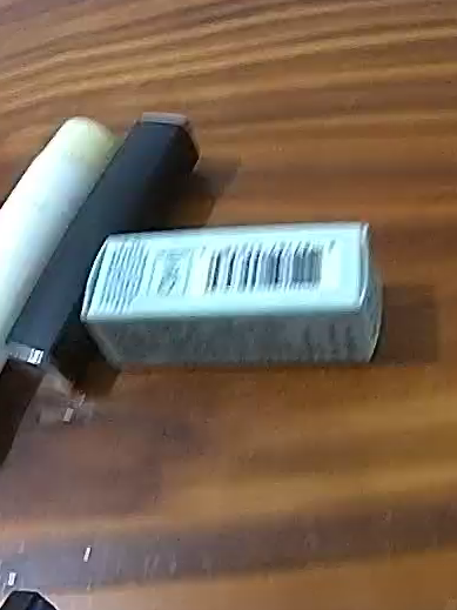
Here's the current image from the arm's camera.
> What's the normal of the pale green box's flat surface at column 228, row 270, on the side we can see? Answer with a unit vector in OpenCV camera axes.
x=-0.23, y=-0.55, z=-0.81
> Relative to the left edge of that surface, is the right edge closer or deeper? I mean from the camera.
closer
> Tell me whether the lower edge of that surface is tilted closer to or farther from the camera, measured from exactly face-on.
closer
